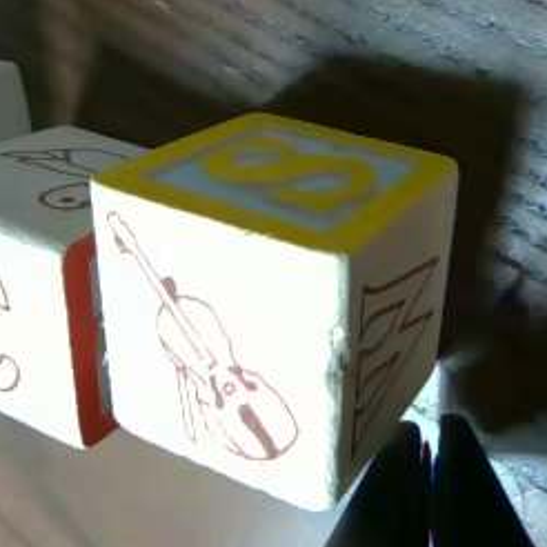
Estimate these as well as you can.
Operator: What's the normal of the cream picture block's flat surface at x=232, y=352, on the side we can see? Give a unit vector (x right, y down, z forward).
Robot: x=-0.54, y=0.41, z=-0.73
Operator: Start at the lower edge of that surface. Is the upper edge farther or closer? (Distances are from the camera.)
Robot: Closer.
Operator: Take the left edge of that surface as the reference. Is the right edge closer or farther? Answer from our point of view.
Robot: Closer.
